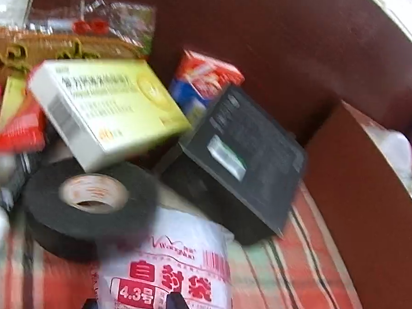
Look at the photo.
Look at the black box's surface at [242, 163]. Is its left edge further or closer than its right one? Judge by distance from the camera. closer
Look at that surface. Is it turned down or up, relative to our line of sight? up
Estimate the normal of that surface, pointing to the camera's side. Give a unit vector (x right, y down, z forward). (0.53, -0.45, -0.72)
